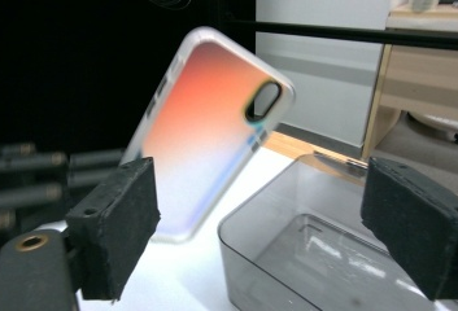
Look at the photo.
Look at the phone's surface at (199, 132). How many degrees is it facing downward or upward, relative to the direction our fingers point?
downward by 15 deg
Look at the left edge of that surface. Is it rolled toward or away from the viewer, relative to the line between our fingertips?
toward the viewer
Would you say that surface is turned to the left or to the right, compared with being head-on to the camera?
to the right
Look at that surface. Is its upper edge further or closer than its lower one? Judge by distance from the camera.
closer
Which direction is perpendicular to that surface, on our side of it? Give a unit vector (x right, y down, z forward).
[0.27, 0.52, -0.81]
